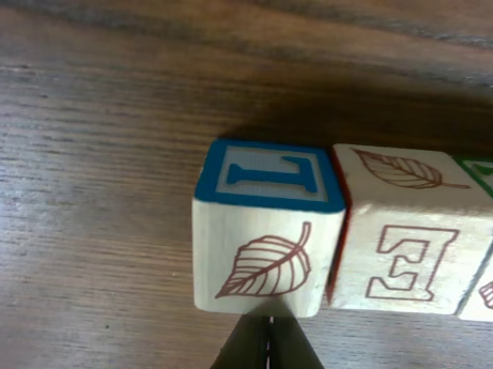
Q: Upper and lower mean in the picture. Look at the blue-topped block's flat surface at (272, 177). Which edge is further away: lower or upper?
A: Upper
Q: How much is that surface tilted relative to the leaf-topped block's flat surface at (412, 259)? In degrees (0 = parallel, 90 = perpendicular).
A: 88°
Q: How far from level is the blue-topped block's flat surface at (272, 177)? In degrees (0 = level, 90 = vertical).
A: 88°
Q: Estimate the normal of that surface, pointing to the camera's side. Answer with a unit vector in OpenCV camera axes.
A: (0.05, -0.86, -0.51)
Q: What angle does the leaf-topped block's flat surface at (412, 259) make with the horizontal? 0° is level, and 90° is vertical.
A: 0°
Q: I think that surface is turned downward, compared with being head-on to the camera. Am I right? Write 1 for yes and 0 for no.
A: 1
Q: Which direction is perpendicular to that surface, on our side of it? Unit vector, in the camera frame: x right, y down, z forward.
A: (-0.06, 0.47, -0.88)
